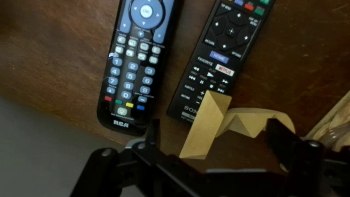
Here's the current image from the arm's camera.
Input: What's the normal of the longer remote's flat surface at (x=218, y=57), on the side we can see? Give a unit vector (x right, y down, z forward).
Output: x=-0.04, y=0.25, z=-0.97
